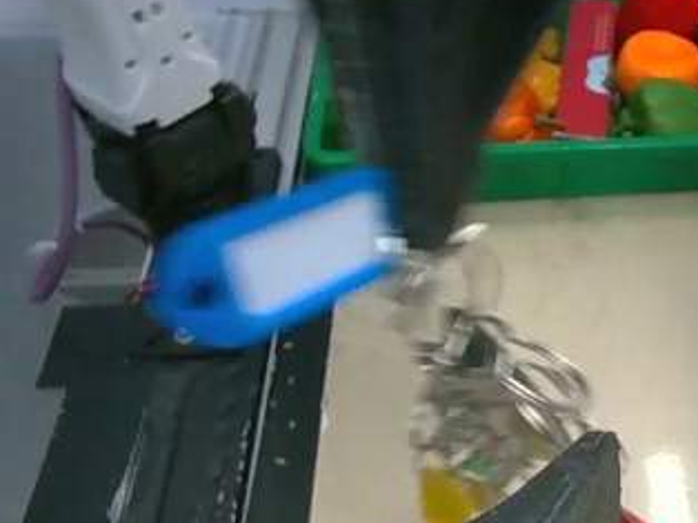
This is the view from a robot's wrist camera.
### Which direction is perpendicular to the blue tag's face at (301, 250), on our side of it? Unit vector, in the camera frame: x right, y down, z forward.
[0.60, 0.13, -0.79]

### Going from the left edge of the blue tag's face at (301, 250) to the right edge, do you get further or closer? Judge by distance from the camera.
further

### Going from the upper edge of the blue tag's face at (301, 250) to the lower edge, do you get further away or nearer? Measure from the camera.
further away

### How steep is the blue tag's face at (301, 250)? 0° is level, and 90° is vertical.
68 deg

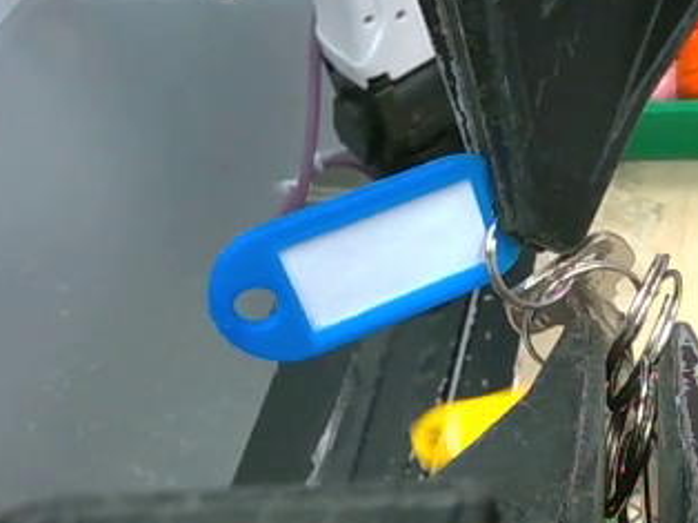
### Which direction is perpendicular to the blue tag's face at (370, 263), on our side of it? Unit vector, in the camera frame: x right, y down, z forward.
[0.13, 0.35, -0.93]

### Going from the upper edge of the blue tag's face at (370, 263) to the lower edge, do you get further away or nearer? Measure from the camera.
further away

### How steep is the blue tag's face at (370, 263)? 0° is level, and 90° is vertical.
65 deg

